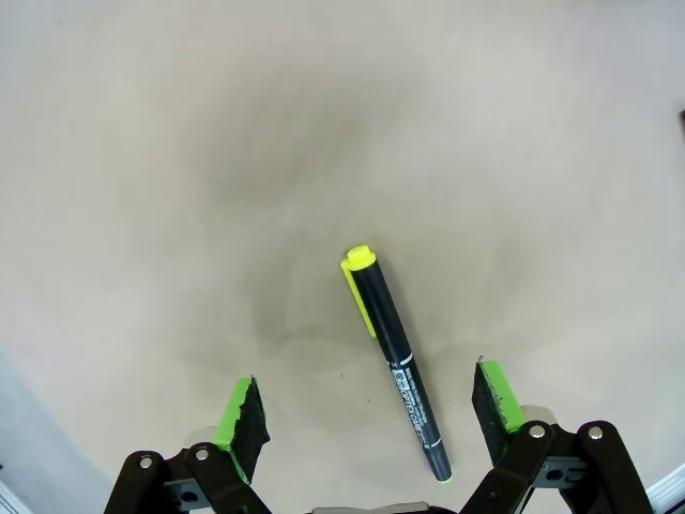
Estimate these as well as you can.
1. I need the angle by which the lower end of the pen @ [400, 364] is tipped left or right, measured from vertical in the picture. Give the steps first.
Ends: lower [448, 480]; upper [351, 248]
Result: 23 degrees right
